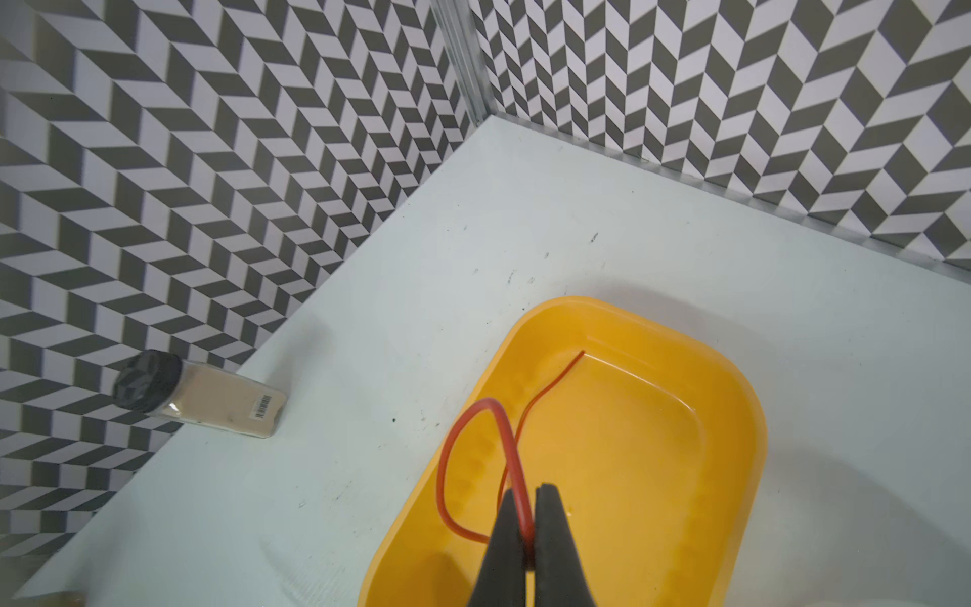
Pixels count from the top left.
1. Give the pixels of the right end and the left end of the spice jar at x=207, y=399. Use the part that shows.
x=279, y=418 and x=117, y=375
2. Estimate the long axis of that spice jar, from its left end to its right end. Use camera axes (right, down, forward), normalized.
(0.42, 0.50, 0.76)
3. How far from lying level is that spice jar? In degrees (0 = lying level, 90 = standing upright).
82 degrees
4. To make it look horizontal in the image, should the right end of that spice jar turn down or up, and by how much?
Turn it up by 15 degrees
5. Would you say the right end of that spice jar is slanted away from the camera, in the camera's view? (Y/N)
Y
